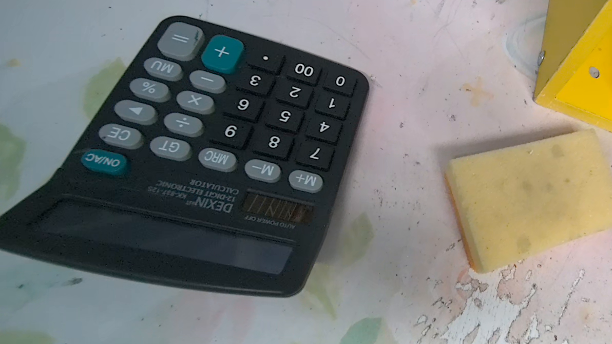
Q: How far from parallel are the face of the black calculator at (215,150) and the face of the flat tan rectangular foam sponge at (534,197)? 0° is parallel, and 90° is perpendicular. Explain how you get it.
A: Normal (right, down, forward): [-0.11, -0.47, -0.88]
Other normal: [-0.17, -0.34, -0.92]
Result: 8°.
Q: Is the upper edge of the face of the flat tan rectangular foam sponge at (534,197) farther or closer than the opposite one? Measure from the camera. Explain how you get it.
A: Normal (right, down, forward): [-0.17, -0.34, -0.92]
Result: Farther.
